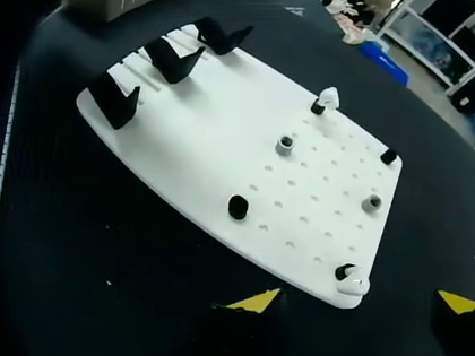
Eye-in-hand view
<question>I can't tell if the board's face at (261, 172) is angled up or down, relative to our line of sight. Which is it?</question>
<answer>up</answer>
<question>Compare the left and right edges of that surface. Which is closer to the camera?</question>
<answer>left</answer>
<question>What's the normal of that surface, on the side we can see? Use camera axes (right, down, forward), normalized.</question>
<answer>[0.09, -0.48, -0.88]</answer>
